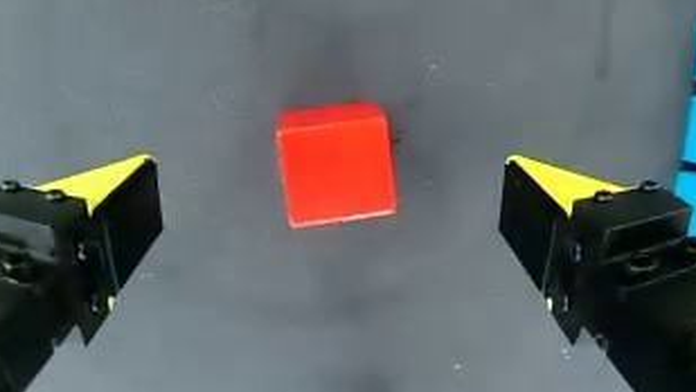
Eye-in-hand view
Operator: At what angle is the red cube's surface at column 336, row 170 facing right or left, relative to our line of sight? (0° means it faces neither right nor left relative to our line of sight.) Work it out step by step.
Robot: Normal (right, down, forward): x=0.10, y=0.31, z=-0.94
Result: 5° right
